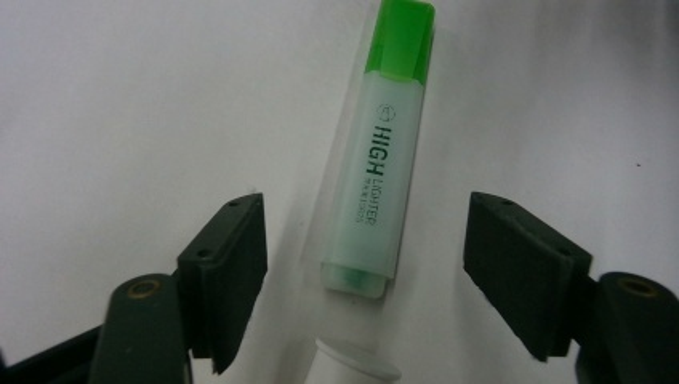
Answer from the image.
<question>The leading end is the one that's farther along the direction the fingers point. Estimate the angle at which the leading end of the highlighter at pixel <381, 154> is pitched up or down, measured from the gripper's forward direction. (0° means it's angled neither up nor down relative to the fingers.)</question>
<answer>up by 55°</answer>
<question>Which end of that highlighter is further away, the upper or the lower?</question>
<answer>upper</answer>
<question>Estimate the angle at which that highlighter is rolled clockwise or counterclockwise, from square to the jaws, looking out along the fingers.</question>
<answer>clockwise by 14°</answer>
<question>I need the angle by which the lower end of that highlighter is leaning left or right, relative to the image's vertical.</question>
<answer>left by 11°</answer>
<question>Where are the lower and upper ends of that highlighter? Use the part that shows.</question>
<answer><354, 294> and <410, 0></answer>
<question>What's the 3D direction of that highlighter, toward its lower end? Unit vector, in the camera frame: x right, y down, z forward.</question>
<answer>[-0.21, 0.93, -0.30]</answer>
